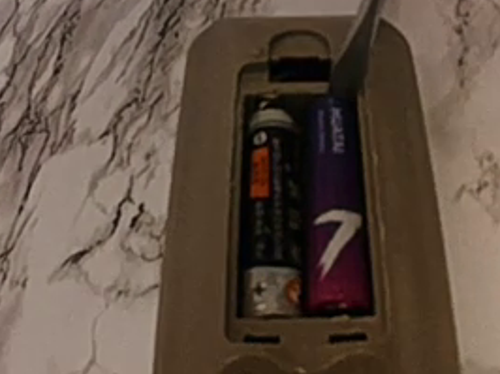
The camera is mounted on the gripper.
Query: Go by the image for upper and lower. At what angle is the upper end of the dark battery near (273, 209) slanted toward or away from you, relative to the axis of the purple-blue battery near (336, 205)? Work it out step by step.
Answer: Ends: upper (274, 102); lower (273, 317)
Axis, lower to upper (right, down, forward): x=0.03, y=-0.85, z=0.52
Other ends: upper (331, 96); lower (340, 314)
Other axis, lower to upper: x=0.04, y=-0.85, z=0.53
Result: 0°
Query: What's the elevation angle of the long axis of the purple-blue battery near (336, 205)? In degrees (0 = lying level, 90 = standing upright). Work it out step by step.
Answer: Ends: upper (331, 96); lower (340, 314)
Axis, lower to upper (right, down, forward): x=0.04, y=-0.85, z=0.53
Up: x=-0.46, y=-0.43, z=-0.78
Result: 3°
